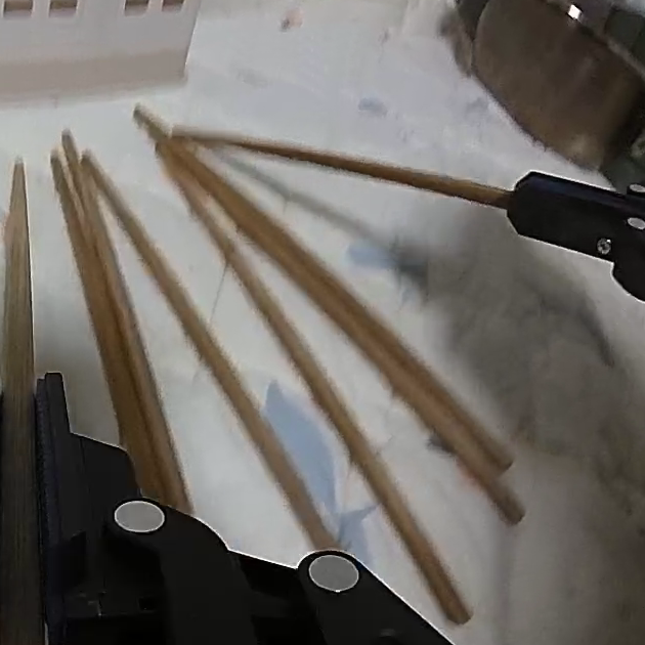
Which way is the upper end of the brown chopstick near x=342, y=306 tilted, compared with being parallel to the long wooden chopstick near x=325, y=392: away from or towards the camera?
towards
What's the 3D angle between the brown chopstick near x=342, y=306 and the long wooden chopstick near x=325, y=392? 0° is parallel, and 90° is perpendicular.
13 degrees
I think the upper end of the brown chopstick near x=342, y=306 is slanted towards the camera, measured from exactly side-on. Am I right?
no
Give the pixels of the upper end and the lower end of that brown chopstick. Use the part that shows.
x=134, y=113 and x=527, y=512
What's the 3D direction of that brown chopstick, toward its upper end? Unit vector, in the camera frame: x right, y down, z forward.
[-0.70, -0.69, 0.16]
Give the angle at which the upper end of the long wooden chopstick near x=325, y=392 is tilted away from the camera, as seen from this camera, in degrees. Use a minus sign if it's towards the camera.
18
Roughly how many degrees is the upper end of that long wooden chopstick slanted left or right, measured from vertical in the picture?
left by 32 degrees
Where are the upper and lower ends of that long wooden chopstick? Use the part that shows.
x=167, y=166 and x=460, y=626
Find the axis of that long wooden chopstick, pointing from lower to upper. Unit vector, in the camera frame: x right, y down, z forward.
[-0.56, -0.76, 0.34]
